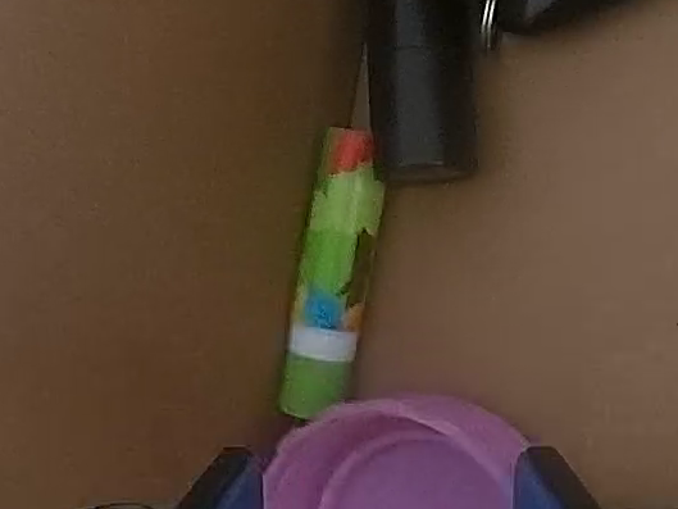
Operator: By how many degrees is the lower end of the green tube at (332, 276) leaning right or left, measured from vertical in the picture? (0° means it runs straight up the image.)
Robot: 10 degrees left
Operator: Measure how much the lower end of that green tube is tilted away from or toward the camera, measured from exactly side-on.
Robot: 7 degrees away from the camera
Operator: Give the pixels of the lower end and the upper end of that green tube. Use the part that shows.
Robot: (308, 424) and (357, 129)
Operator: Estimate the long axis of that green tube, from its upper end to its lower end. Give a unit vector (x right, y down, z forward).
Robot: [-0.17, 0.98, 0.09]
